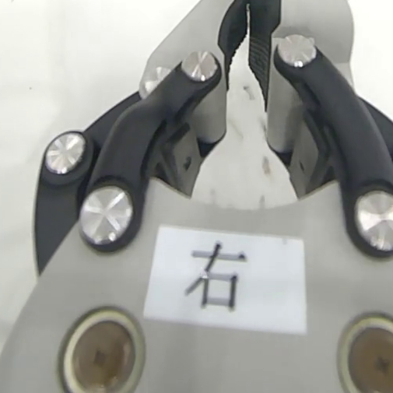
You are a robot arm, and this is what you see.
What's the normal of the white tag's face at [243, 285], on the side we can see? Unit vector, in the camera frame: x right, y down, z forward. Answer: [-0.10, -0.41, -0.90]
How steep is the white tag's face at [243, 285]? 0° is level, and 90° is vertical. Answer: 39°.
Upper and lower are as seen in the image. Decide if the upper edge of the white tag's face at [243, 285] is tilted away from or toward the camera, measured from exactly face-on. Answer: Away from the camera.
